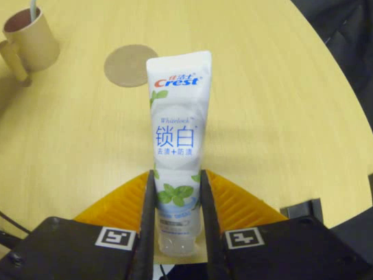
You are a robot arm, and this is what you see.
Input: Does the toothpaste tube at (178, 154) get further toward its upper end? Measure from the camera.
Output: no
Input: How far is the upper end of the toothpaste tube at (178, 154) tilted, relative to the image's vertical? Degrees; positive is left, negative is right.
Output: 0
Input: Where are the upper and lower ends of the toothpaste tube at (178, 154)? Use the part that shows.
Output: (179, 50) and (178, 256)
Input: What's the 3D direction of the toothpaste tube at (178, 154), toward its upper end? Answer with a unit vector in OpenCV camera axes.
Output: x=0.01, y=-0.98, z=-0.18
